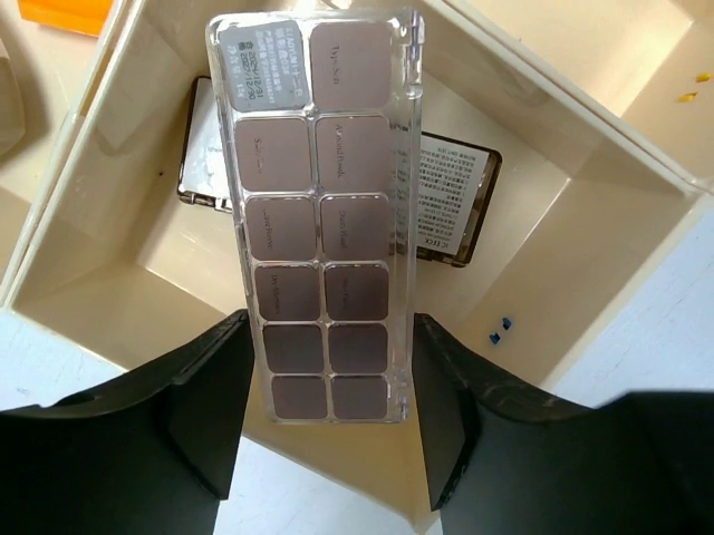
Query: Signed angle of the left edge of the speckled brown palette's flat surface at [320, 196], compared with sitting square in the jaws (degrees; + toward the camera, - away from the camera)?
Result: 0
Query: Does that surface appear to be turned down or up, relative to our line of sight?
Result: down
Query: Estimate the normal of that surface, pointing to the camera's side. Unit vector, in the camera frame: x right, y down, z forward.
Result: x=0.00, y=0.41, z=-0.91
